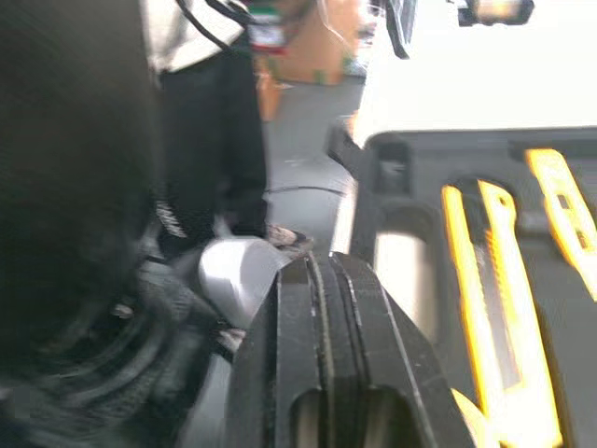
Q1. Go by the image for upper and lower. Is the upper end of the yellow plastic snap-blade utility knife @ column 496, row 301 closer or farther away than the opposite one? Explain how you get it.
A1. Ends: upper column 469, row 178; lower column 527, row 447
Axis, lower to upper (right, down, forward): (0.18, -0.71, 0.68)
Result: farther away

